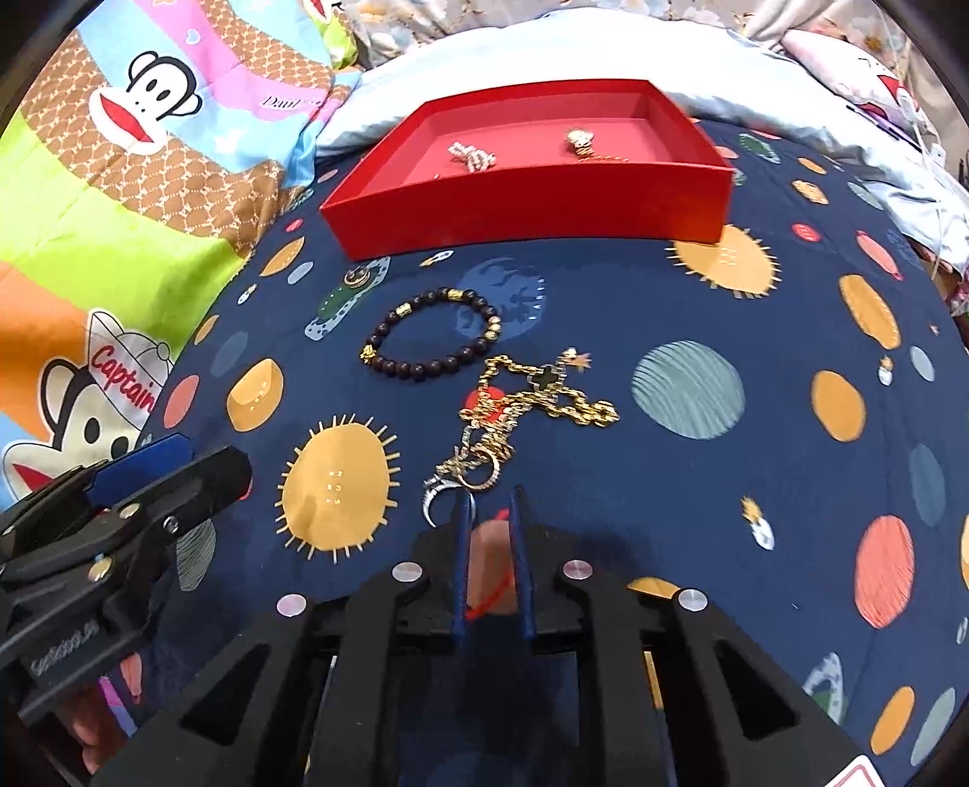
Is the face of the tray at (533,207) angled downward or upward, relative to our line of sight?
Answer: downward
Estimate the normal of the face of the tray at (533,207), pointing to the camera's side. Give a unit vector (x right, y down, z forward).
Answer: [-0.15, 0.88, -0.46]
